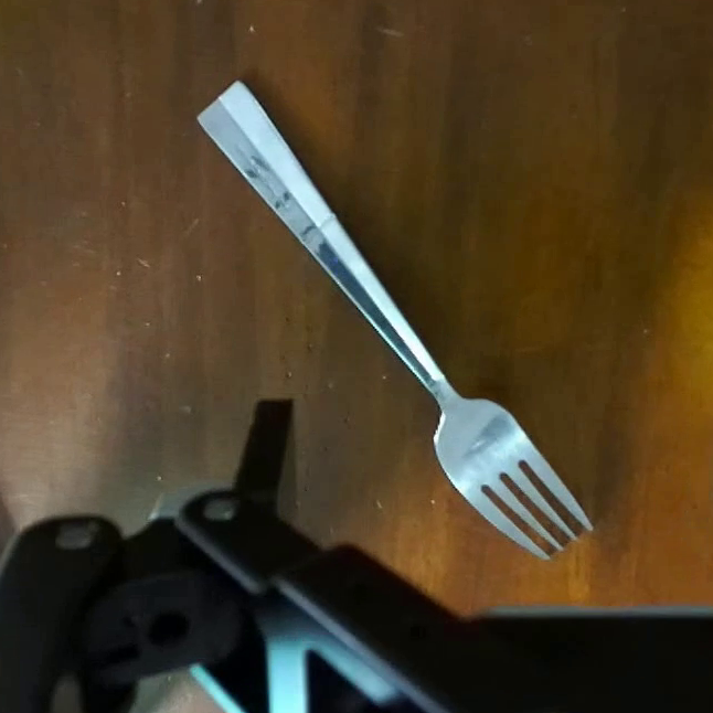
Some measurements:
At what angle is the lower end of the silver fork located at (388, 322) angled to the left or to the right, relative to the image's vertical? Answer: to the right by 37°
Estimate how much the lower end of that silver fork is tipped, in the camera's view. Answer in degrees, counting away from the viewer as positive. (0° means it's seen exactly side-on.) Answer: 6
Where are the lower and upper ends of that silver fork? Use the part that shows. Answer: (559, 550) and (217, 96)
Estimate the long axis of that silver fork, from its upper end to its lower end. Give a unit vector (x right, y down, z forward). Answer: [0.60, 0.79, 0.10]
